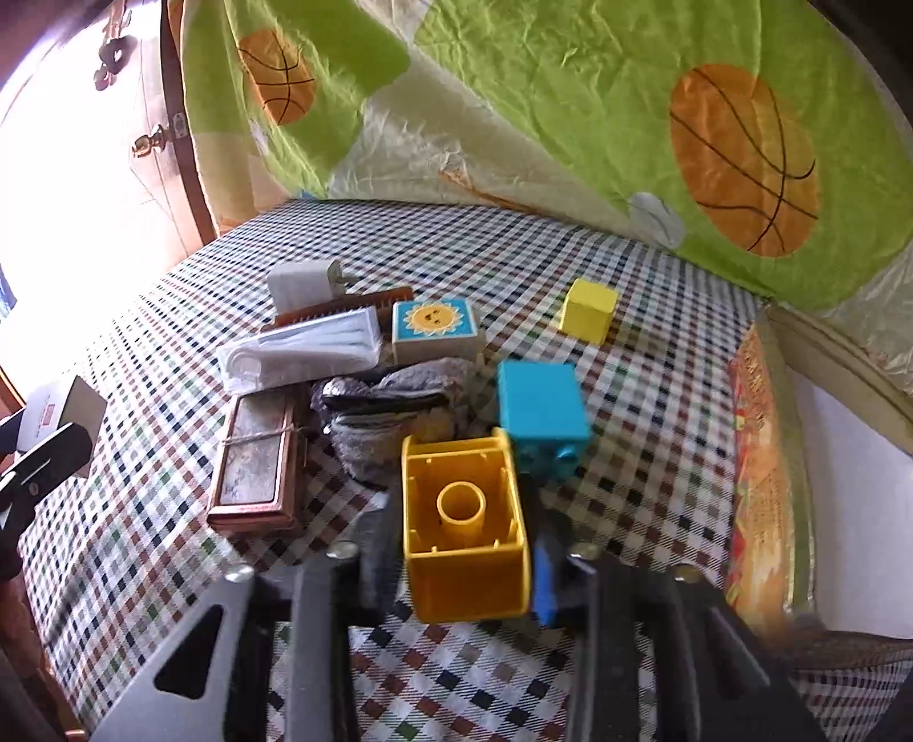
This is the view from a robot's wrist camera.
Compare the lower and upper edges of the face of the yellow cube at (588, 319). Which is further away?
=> The lower edge.
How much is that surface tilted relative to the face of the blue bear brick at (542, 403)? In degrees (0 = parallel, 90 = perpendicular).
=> 88°.
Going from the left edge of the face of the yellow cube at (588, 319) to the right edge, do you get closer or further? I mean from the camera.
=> Closer.
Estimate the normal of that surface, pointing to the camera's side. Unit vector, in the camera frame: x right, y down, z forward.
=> [-0.52, 0.57, -0.63]
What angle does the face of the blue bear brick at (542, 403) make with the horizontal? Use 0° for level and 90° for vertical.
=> 2°.
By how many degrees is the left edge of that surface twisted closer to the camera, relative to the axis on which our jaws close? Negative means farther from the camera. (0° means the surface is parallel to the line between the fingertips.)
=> 1
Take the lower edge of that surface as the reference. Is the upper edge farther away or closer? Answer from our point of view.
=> Farther away.
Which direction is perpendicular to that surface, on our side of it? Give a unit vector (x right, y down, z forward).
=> [0.01, -0.70, -0.71]
